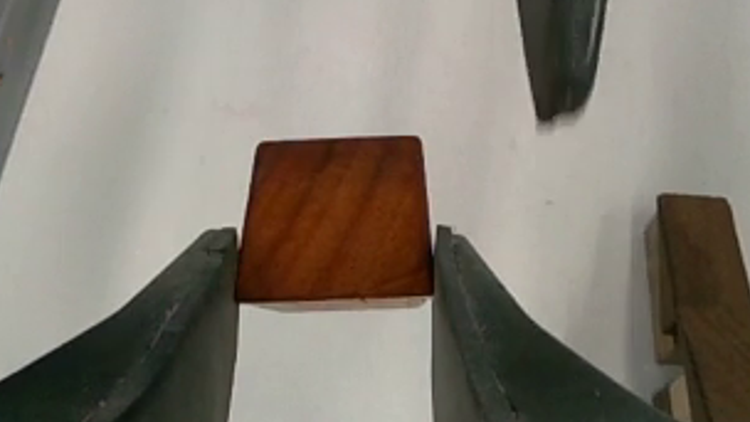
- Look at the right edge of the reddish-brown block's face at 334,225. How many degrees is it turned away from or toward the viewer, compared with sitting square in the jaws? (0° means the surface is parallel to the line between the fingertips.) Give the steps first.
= Normal (right, down, forward): x=0.01, y=-0.77, z=-0.64
Line between the fingertips: x=1.00, y=0.01, z=0.00
Result: 0°
